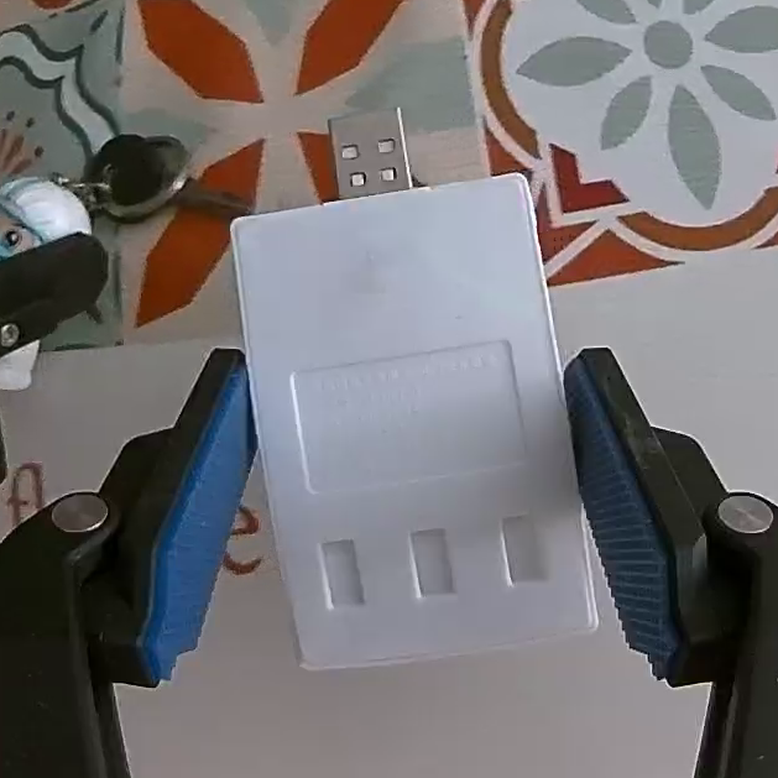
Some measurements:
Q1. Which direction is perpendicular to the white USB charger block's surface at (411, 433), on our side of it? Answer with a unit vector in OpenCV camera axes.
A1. [-0.09, 0.04, -0.99]

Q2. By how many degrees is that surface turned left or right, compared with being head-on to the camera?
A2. 4 deg left

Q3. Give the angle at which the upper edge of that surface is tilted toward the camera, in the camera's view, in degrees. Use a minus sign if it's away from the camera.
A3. 6

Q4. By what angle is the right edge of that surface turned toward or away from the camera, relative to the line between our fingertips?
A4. 4 deg toward

